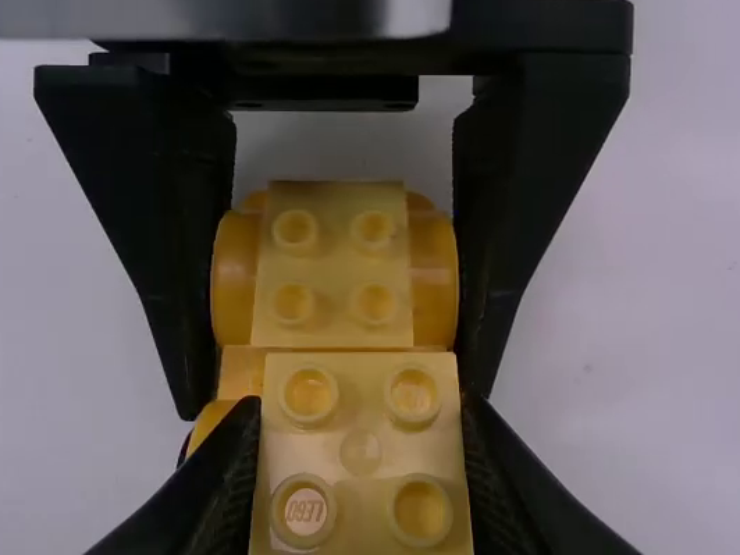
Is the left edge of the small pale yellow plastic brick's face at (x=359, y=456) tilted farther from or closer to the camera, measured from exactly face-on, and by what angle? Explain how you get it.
Normal (right, down, forward): x=0.06, y=-0.43, z=-0.90
Result: Closer to the camera by 3°
